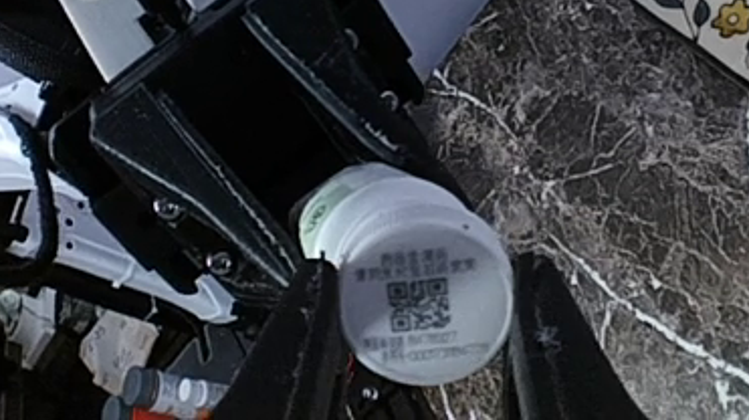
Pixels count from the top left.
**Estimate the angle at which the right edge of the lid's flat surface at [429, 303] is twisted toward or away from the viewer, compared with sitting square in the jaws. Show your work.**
Normal (right, down, forward): [0.03, 0.39, -0.92]
Line between the fingertips: [1.00, 0.01, -0.08]
Result: 6° away.

